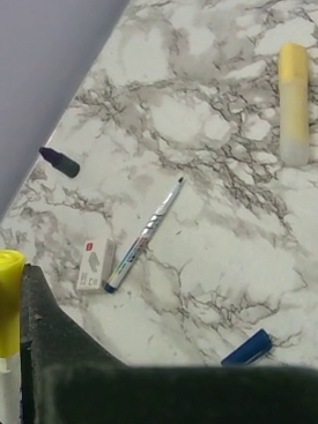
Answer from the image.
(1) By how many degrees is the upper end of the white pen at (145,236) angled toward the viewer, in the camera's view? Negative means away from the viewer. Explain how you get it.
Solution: Ends: upper (183,179); lower (107,291)
Axis, lower to upper (right, down, forward): x=0.54, y=-0.83, z=0.14
Result: -5
